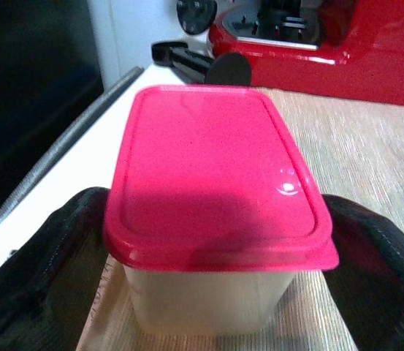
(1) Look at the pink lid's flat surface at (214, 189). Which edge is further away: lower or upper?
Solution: upper
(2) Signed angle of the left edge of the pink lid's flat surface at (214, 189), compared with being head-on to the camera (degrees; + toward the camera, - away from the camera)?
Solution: 7
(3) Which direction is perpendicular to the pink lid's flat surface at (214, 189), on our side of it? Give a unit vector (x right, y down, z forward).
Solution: x=0.05, y=-0.74, z=-0.67
